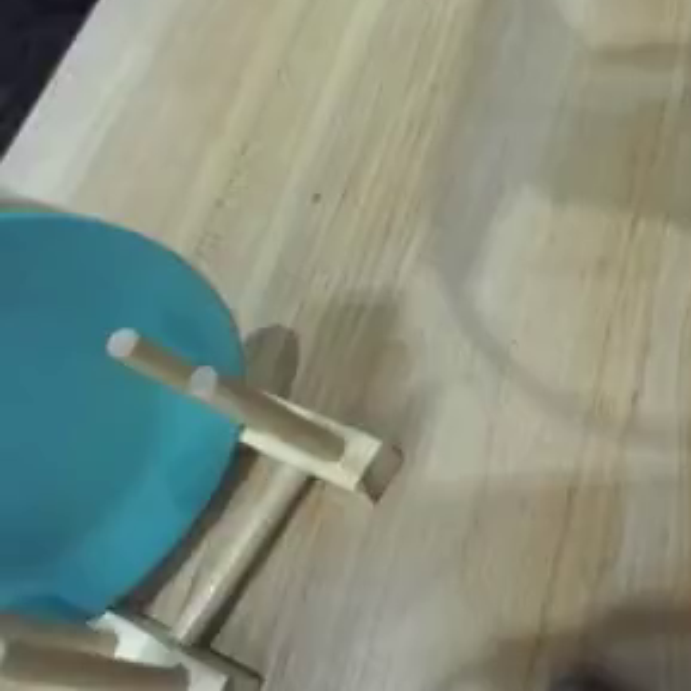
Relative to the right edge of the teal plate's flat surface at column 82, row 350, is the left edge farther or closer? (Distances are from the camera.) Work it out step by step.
Normal (right, down, forward): [0.59, 0.34, -0.73]
Result: Closer
